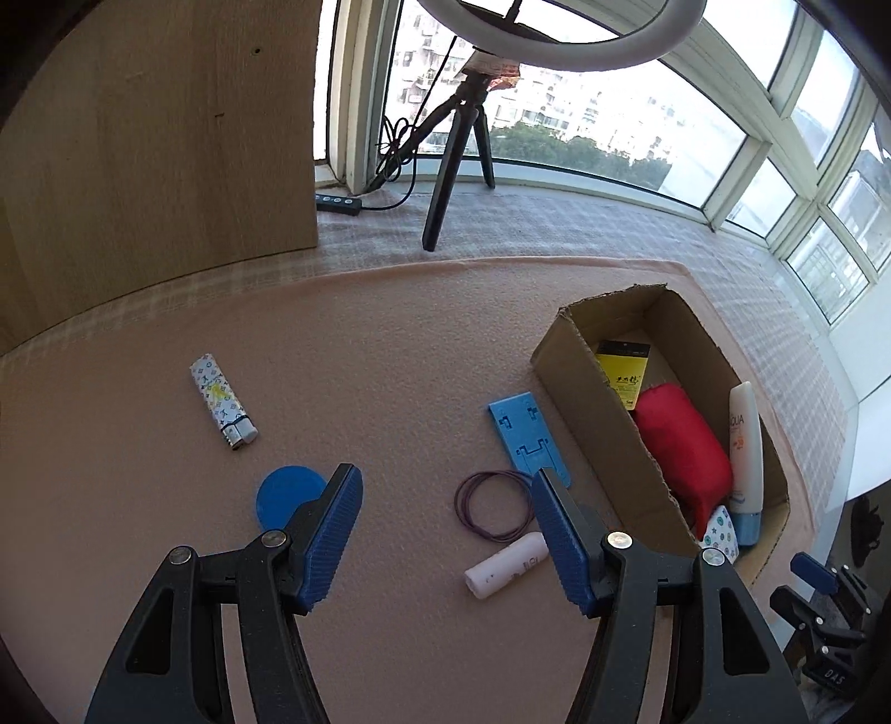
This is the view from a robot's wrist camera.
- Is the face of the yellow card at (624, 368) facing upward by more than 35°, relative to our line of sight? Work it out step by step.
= Normal (right, down, forward): (-0.33, -0.82, -0.46)
Result: yes
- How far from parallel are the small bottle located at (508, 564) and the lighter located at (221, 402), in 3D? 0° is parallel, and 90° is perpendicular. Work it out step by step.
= Ends: left (469, 590); right (545, 537)
Axis, right to left (right, down, forward): (-0.84, 0.32, -0.44)
Other ends: upper (199, 358); lower (246, 445)
Other axis, lower to upper: (-0.69, -0.67, 0.28)
Result: 76°
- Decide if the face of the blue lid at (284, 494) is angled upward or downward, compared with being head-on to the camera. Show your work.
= Normal (right, down, forward): (0.18, -0.55, -0.82)
Result: up
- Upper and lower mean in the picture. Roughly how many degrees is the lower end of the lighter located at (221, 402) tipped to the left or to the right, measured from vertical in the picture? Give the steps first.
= Ends: lower (246, 445); upper (199, 358)
Result: right by 28°
